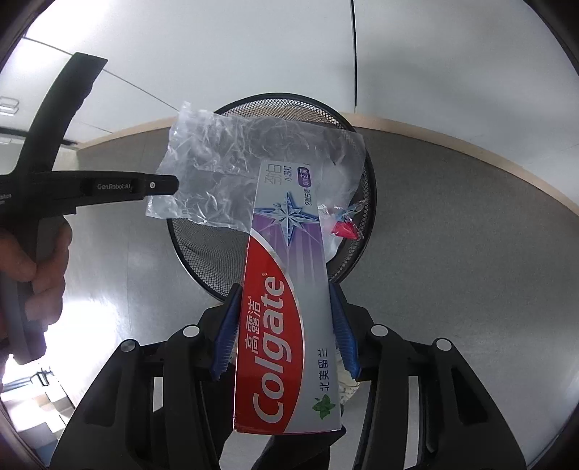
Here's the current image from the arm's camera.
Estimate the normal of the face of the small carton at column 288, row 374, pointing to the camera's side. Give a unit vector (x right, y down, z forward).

x=0.19, y=-0.64, z=-0.75

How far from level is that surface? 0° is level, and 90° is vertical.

49 degrees.

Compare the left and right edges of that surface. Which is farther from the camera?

Right.

